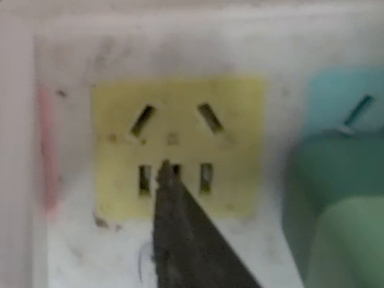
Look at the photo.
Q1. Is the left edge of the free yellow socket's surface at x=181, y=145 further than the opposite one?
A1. no

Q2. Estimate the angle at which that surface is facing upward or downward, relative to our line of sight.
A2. downward by 41 degrees

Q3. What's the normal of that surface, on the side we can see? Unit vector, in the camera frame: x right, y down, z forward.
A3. x=0.22, y=0.64, z=-0.74

